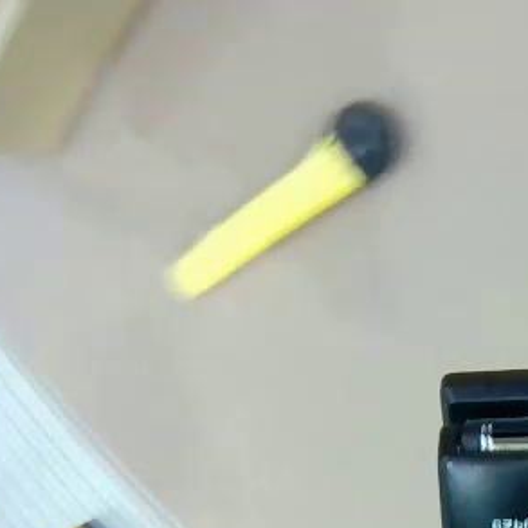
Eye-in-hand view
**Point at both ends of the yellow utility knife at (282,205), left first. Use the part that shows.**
(175,292) and (396,125)

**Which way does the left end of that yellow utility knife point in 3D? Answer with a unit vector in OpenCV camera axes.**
(-0.69, 0.50, 0.52)

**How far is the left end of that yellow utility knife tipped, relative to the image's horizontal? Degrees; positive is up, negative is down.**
-37

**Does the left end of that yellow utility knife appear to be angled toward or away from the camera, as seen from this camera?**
Away.

